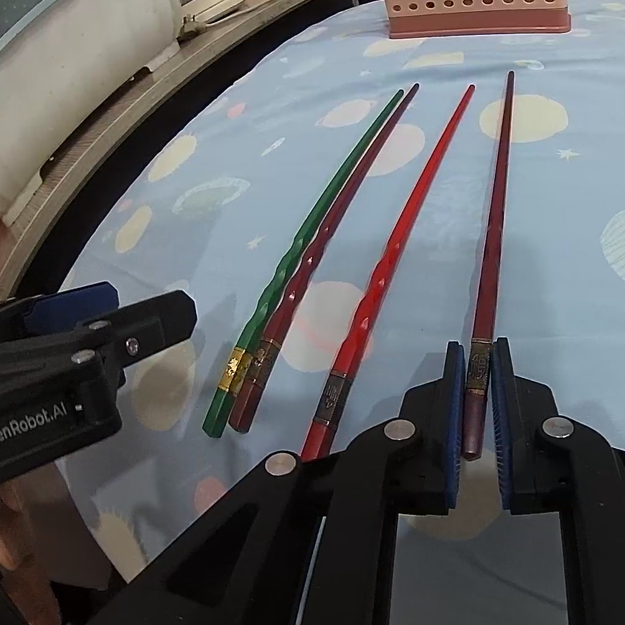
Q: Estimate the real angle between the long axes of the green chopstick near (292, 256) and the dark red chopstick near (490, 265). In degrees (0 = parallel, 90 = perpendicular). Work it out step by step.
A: Ends: upper (403, 90); lower (208, 435)
Axis, lower to upper (right, down, forward): [0.41, -0.84, 0.34]
Other ends: upper (511, 71); lower (467, 459)
Other axis, lower to upper: [0.32, -0.86, 0.39]
Result: 6 deg
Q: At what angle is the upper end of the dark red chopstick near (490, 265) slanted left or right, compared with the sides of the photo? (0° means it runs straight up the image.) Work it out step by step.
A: Ends: upper (511, 71); lower (467, 459)
Result: right by 6 deg
